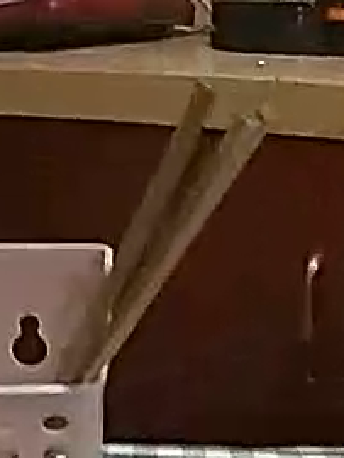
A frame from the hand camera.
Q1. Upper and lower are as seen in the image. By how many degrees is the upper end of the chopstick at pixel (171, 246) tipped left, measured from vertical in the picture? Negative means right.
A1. -32

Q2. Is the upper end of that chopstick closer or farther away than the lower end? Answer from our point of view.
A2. Closer.

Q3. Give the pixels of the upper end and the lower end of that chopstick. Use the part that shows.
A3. (256, 110) and (84, 381)

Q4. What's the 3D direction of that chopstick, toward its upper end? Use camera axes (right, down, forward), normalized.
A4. (0.47, -0.74, -0.48)

